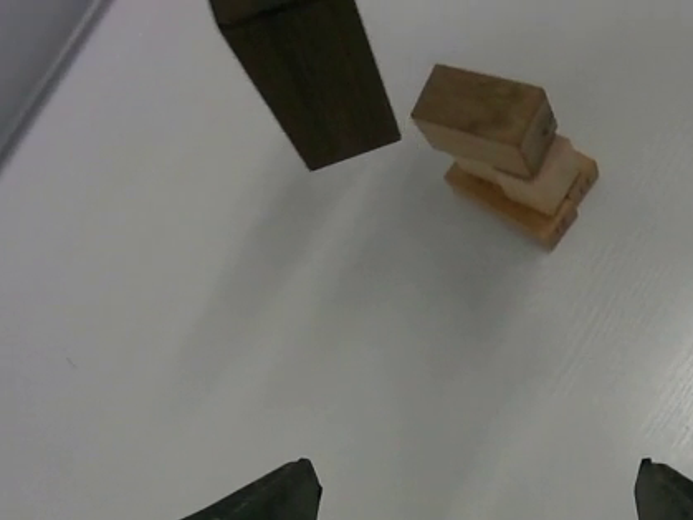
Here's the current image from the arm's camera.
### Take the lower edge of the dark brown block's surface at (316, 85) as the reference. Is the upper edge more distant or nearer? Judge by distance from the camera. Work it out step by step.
Normal (right, down, forward): (0.17, 0.85, -0.50)
Result: Nearer.

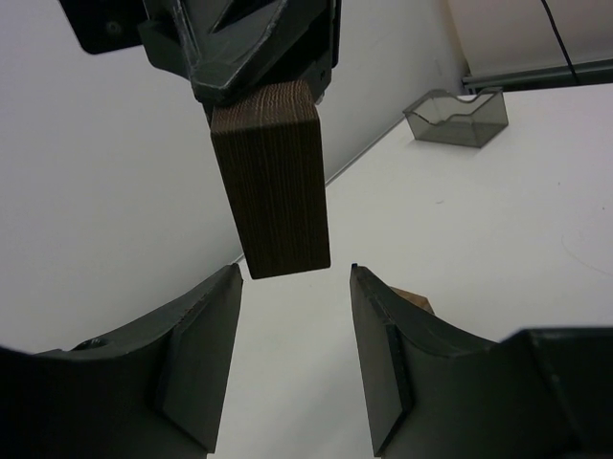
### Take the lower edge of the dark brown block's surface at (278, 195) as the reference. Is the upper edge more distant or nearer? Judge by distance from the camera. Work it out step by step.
Normal (right, down, forward): (0.08, 0.63, -0.78)
Result: Nearer.

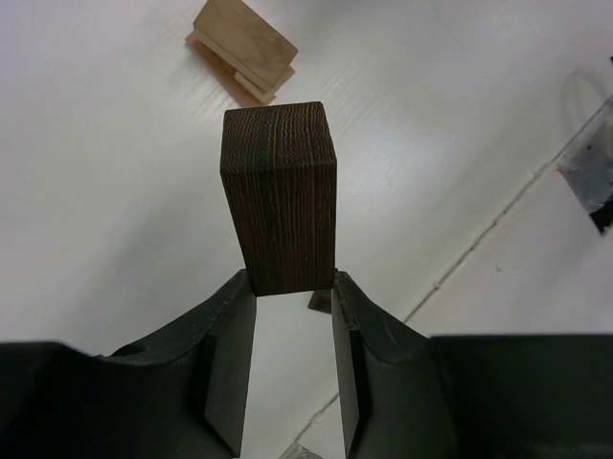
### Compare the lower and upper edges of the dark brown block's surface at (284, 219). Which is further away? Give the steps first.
Normal (right, down, forward): (0.05, 0.76, -0.65)
Result: Lower.

